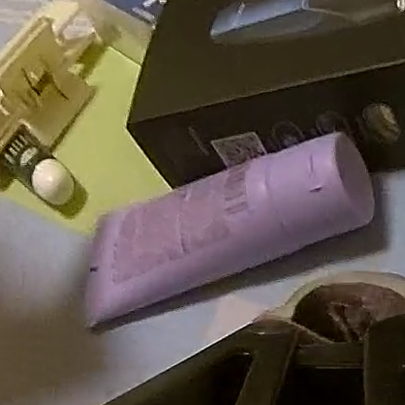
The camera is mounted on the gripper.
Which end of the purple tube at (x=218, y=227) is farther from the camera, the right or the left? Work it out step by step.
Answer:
Ends: left (x=73, y=284); right (x=367, y=171)
Axis, right to left (right, down, forward): (-0.77, 0.30, 0.57)
Result: The left end.
